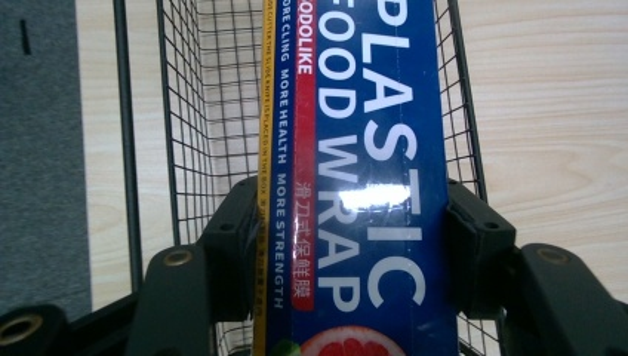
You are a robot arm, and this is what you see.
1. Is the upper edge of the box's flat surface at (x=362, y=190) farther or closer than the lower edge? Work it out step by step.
Normal (right, down, forward): (0.12, -0.20, -0.97)
Result: Farther.
